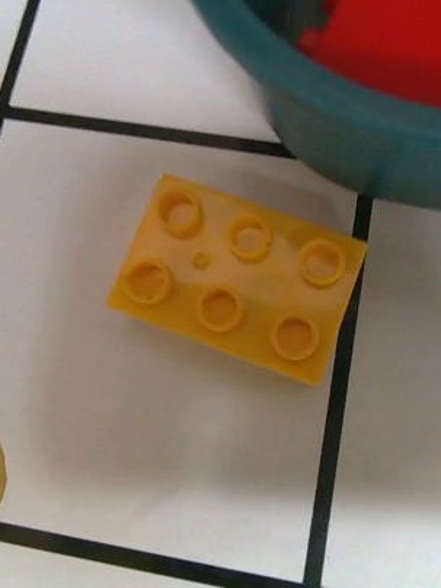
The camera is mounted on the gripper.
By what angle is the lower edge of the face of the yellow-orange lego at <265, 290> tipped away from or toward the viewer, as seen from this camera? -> 7 deg toward the viewer
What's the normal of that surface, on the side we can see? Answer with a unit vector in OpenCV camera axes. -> (-0.13, -0.12, -0.98)
